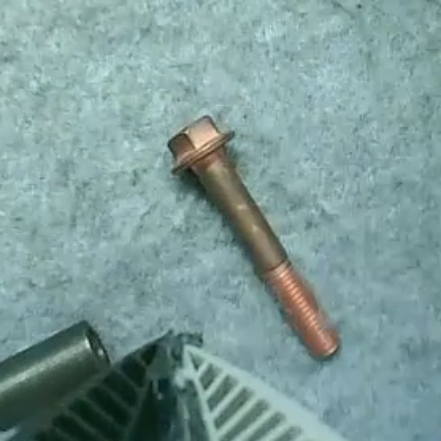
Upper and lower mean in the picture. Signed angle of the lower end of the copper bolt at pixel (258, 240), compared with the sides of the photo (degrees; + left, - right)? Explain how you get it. Ends: lower (330, 356); upper (187, 126)
Result: -32
